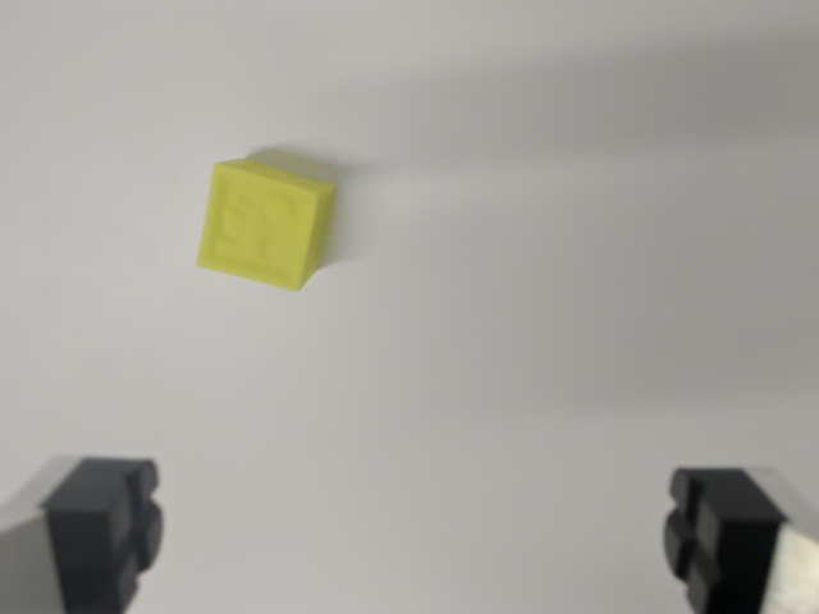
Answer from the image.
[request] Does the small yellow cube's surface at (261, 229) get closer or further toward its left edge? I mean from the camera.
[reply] Further
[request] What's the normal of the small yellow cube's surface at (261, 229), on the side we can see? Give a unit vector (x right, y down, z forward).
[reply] [-0.08, 0.17, -0.98]
